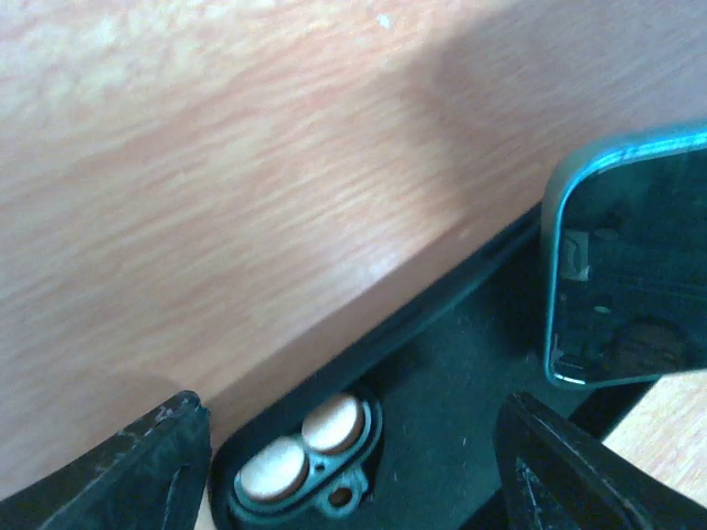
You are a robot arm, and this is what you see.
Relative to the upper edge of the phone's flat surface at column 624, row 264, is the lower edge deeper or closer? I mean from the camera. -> Deeper.
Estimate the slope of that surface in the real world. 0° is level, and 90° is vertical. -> 46°.
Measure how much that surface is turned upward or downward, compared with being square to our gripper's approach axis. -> 12° down.
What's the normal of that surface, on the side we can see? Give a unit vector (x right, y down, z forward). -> [-0.16, 0.62, -0.77]
